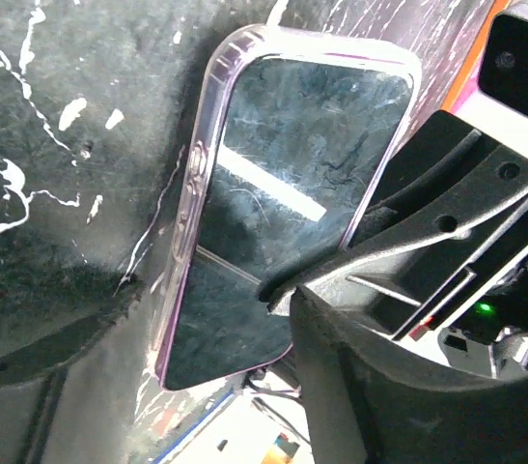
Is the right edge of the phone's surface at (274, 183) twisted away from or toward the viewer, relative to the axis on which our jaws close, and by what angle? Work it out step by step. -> Normal (right, down, forward): (0.49, 0.61, -0.62)
Line between the fingertips: (1.00, 0.00, 0.10)
Result: Away from the viewer by 26 degrees
